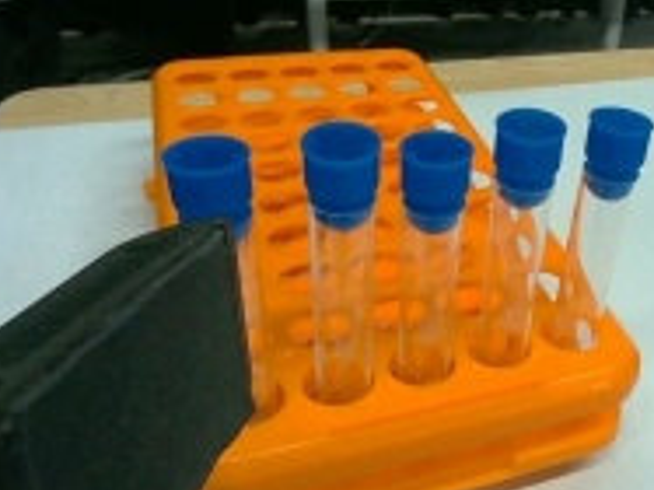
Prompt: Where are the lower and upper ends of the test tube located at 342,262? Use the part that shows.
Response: 343,404 and 341,123

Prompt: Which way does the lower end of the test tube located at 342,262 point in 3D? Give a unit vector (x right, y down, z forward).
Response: [0.02, 0.74, 0.67]

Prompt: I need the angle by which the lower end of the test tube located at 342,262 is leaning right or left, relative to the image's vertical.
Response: 0°.

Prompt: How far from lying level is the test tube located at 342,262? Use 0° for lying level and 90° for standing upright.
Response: 83°.

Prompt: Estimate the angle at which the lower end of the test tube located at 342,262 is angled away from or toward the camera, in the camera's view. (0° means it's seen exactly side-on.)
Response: Away from the camera by 45°.

